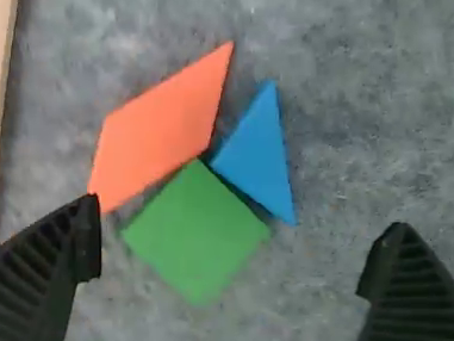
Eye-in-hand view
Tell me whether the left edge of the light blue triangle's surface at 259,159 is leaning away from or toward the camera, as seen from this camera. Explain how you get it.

Normal (right, down, forward): (0.18, 0.12, -0.98)
Result: toward

